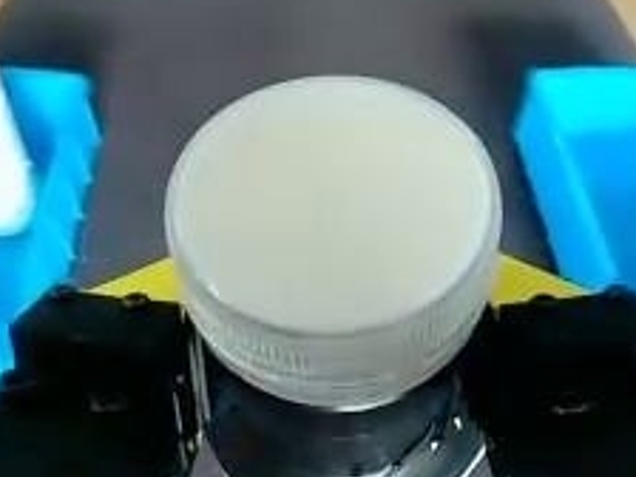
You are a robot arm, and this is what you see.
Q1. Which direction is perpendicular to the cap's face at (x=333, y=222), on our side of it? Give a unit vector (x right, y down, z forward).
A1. (-0.04, -0.39, -0.92)

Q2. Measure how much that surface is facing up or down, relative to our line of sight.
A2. Up by 25 degrees.

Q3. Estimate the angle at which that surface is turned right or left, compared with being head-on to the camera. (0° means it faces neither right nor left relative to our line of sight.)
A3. Left by 1 degree.

